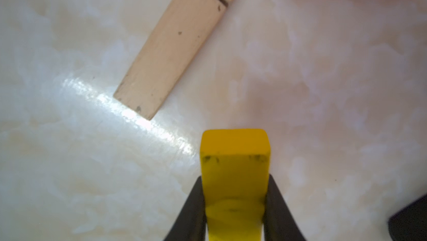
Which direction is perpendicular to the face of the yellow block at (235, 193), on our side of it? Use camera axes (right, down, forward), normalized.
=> (-0.09, 0.47, -0.88)
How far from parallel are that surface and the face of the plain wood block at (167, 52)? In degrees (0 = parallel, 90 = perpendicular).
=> 7°
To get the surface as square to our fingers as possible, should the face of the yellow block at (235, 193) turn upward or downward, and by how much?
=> turn it 9° downward
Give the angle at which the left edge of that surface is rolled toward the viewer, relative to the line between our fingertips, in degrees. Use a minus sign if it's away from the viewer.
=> 0
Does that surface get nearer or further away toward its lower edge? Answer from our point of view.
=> further away
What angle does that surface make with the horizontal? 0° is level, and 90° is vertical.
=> 6°
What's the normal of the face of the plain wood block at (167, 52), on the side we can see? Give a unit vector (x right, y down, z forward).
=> (0.00, 0.40, -0.92)
